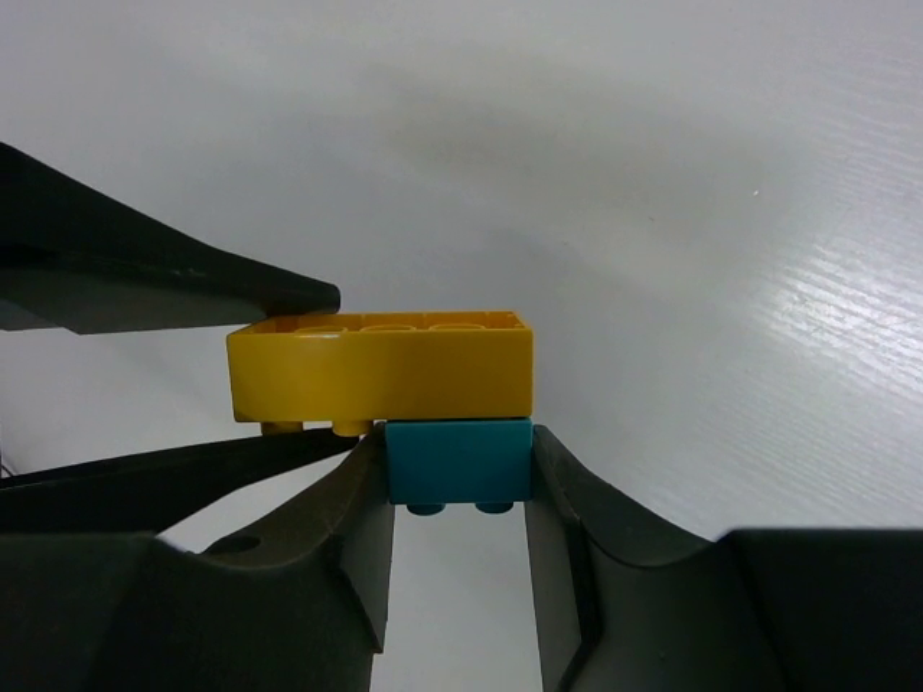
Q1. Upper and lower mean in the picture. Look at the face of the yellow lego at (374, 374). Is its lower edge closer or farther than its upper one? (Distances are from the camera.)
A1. Farther

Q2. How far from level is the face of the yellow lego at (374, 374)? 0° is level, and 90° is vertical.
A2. 26°

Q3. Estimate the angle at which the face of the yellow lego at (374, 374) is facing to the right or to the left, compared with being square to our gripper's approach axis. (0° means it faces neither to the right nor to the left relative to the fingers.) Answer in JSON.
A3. {"direction": "right", "degrees": 1}

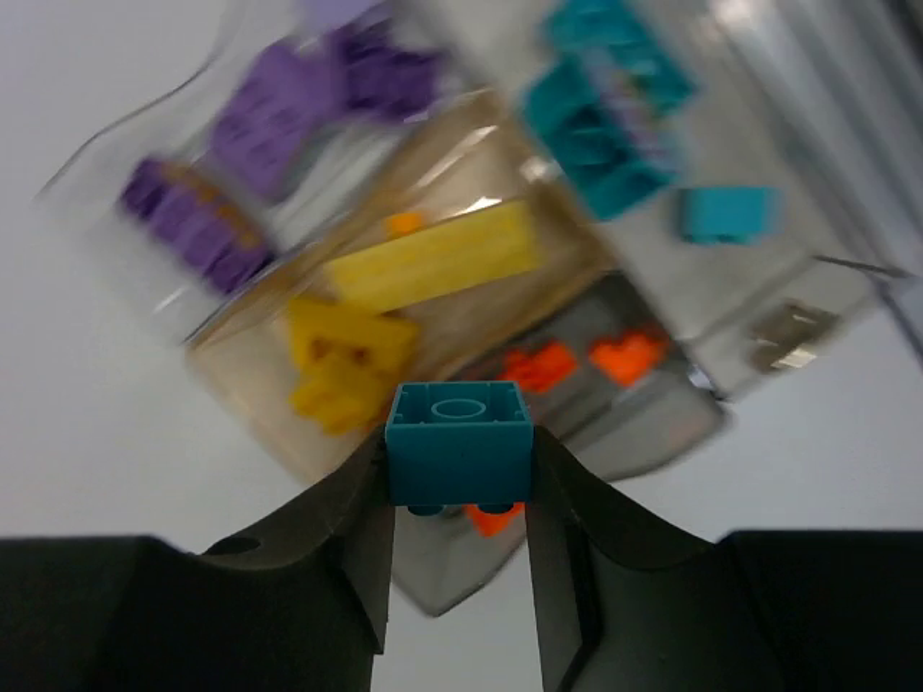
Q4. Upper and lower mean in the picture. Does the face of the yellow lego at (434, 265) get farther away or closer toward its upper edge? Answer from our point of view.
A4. Closer

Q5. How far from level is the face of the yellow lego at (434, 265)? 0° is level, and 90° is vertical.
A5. 8°

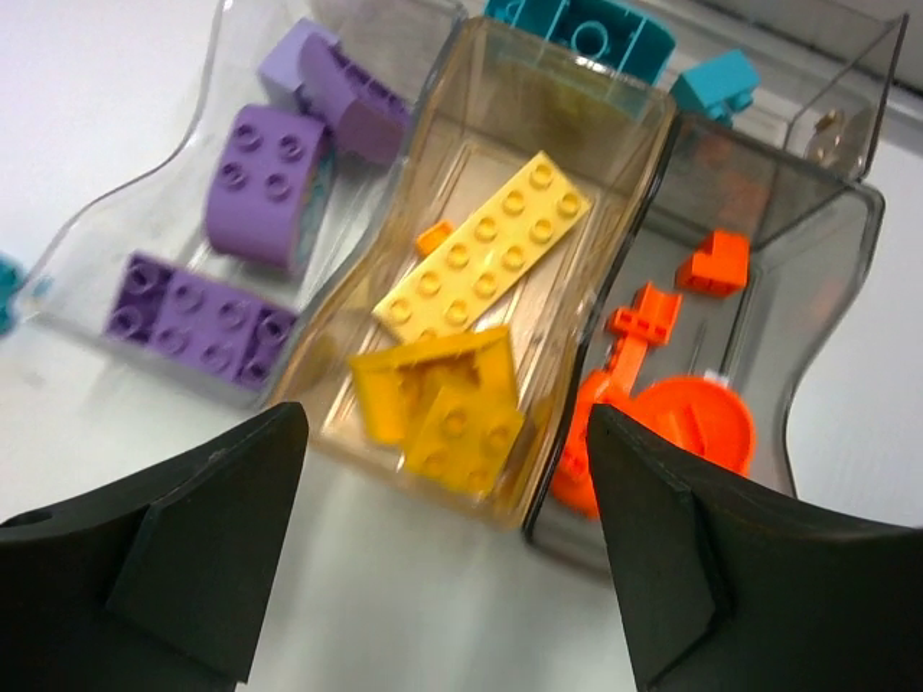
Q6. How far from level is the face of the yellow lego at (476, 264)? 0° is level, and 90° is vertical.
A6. 11°

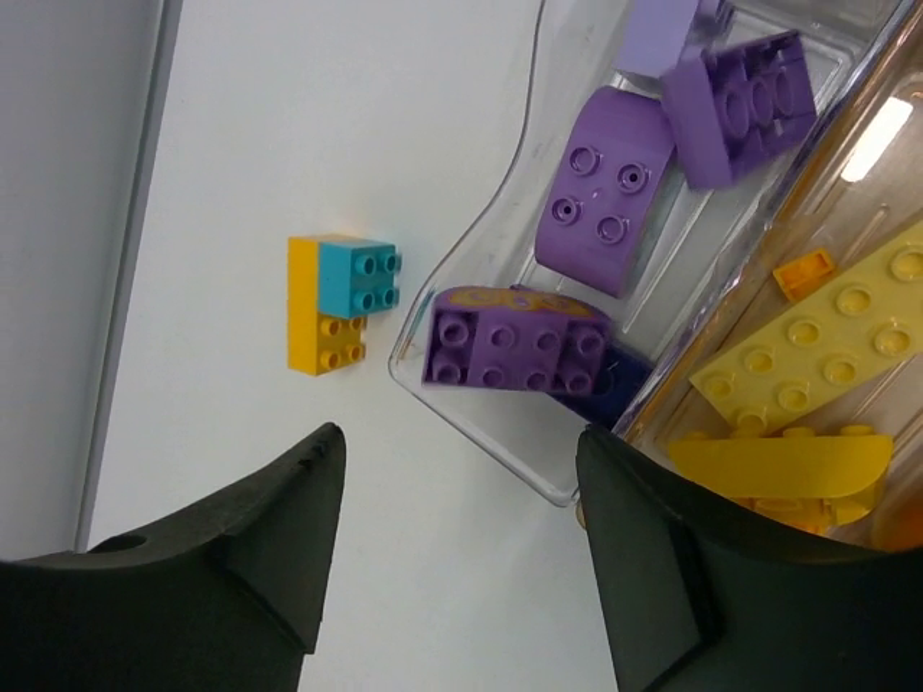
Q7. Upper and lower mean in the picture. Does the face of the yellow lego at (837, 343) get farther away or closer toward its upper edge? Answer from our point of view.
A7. Closer

